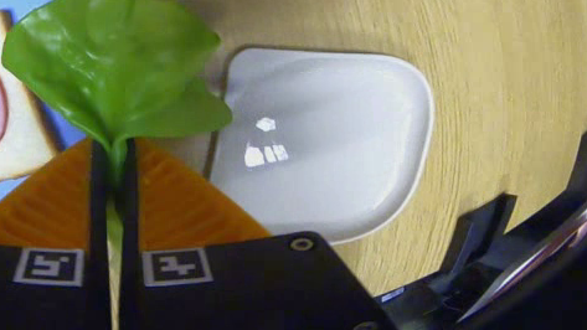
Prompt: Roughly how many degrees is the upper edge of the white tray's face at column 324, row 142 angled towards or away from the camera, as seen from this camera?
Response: Towards by 13°.

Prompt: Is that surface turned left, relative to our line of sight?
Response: No.

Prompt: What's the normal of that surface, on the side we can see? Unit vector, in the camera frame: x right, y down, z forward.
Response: (0.25, 0.29, -0.93)

